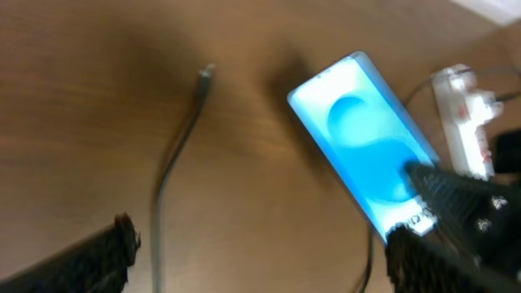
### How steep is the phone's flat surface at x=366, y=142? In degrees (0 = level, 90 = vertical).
30°.

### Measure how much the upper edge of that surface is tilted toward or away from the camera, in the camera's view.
6° away.

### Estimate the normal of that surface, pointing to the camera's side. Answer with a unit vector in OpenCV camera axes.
(-0.03, -0.08, -1.00)

